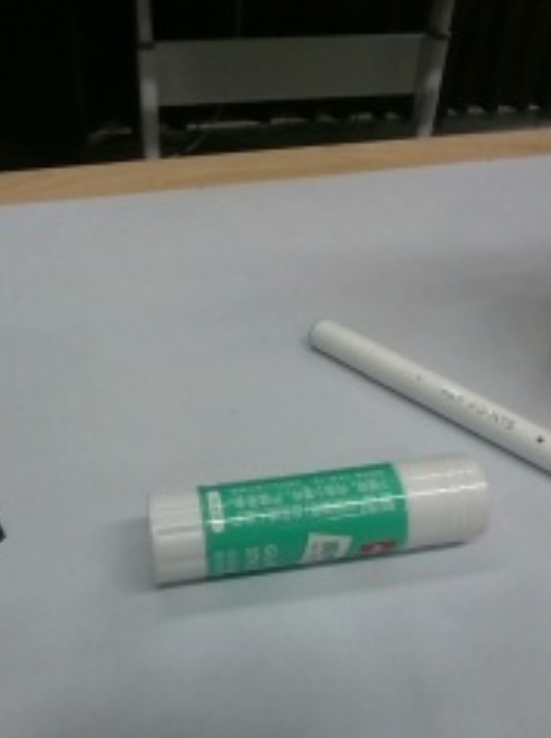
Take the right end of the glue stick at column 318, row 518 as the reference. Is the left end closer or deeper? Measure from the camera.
Closer
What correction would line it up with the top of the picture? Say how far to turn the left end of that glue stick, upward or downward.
Turn it up by 8°
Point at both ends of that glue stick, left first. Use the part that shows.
column 152, row 542 and column 487, row 492
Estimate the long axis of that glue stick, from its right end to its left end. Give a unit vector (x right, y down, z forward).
(-0.98, 0.11, -0.18)
